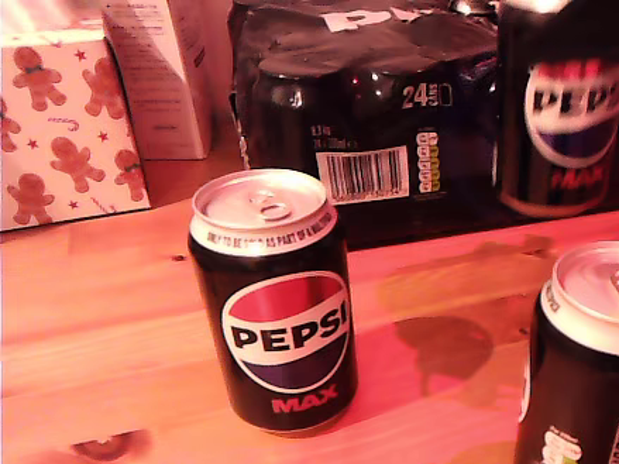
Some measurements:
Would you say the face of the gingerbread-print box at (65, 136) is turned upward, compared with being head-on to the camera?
no
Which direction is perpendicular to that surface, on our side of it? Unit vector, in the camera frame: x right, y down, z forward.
[0.25, 0.44, -0.86]
